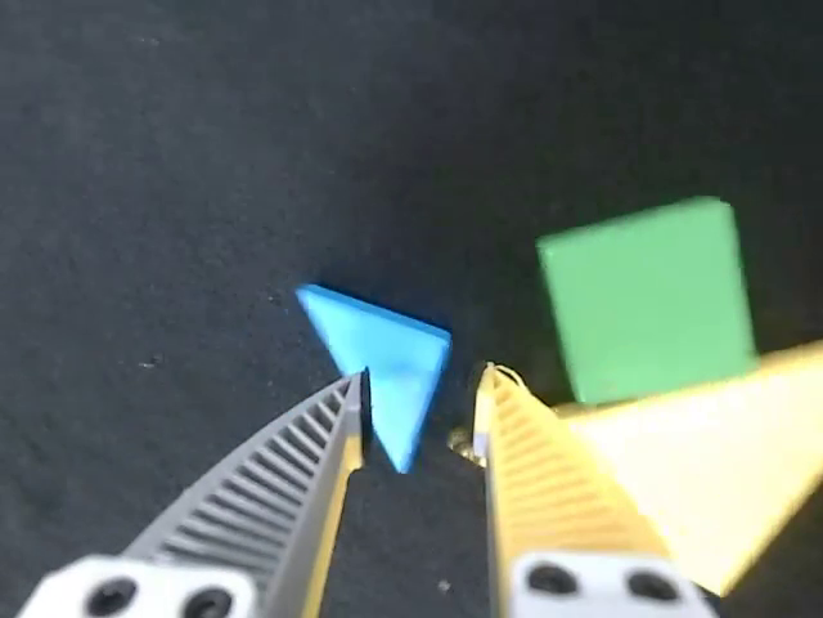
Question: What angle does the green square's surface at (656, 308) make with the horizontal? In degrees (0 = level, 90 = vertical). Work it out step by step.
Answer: Normal (right, down, forward): (-0.12, 0.29, -0.95)
Up: (-0.13, 0.29, -0.95)
Result: 0°

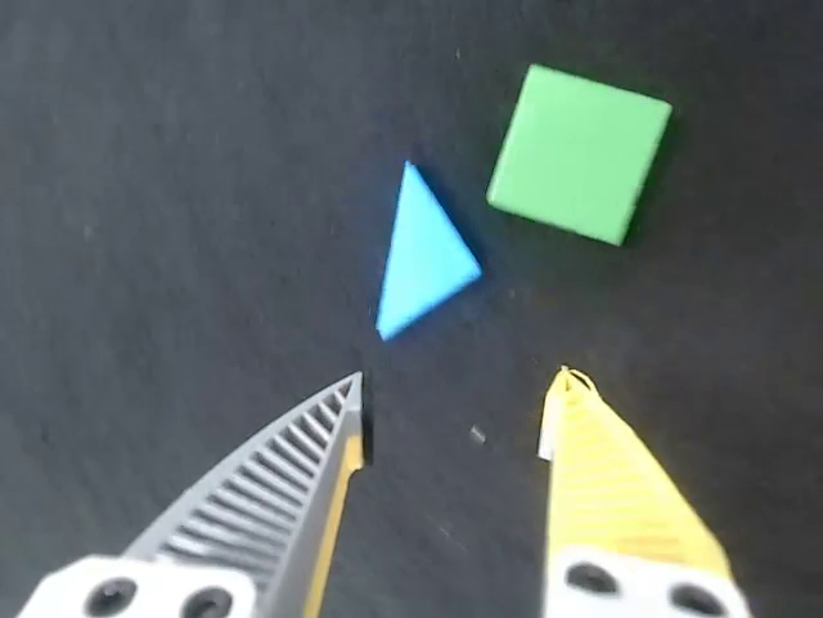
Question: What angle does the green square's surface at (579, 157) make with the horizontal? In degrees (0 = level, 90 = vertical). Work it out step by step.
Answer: Normal (right, down, forward): (-0.24, 0.20, -0.95)
Up: (-0.20, 0.21, -0.96)
Result: 2°

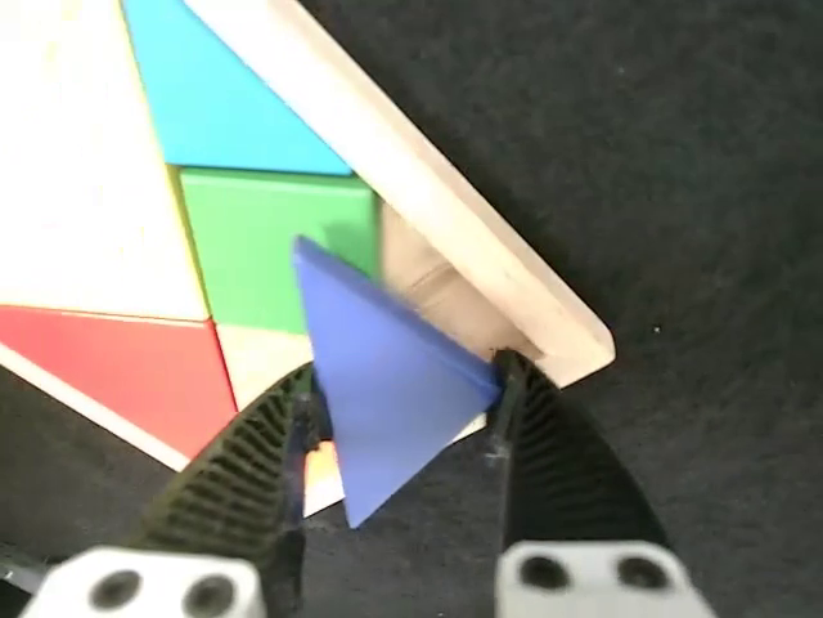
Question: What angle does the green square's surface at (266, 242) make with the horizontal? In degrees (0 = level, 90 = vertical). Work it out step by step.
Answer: Normal (right, down, forward): (-0.11, 0.62, -0.78)
Up: (-0.10, 0.61, -0.79)
Result: 1°

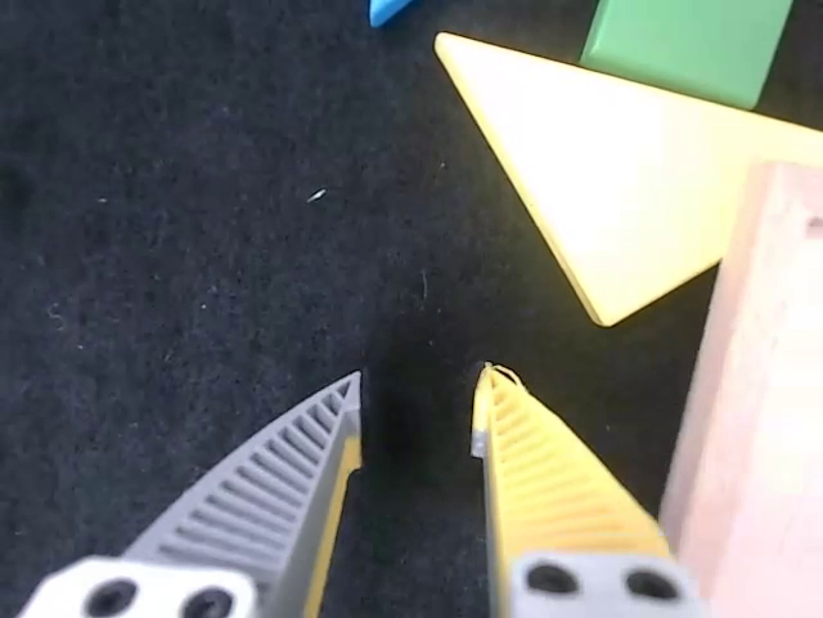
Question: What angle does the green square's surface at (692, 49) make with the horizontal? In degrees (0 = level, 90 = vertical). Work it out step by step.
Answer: Normal (right, down, forward): (-0.02, 0.12, -0.99)
Up: (-0.02, 0.10, -1.00)
Result: 2°

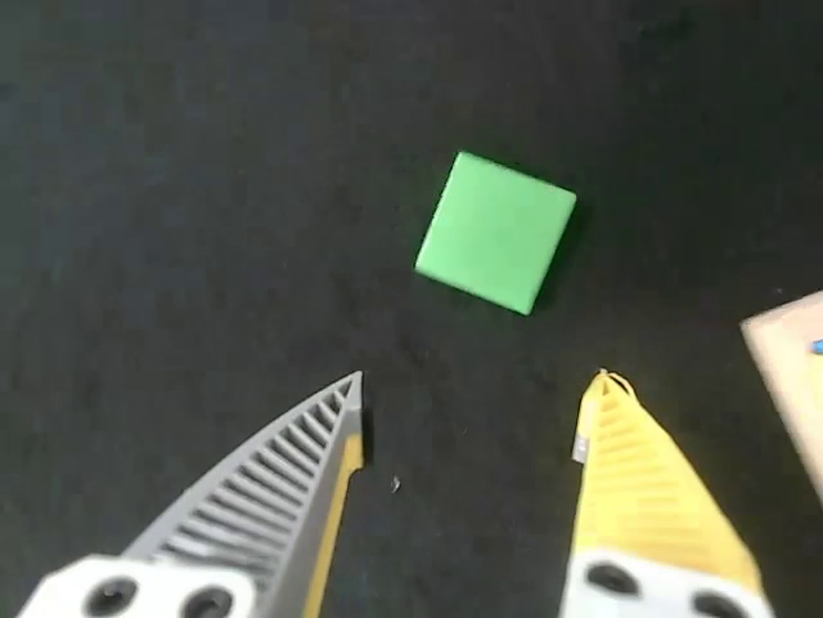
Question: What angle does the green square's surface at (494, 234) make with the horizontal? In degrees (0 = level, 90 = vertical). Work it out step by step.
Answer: Normal (right, down, forward): (-0.22, 0.09, -0.97)
Up: (-0.20, 0.08, -0.98)
Result: 2°

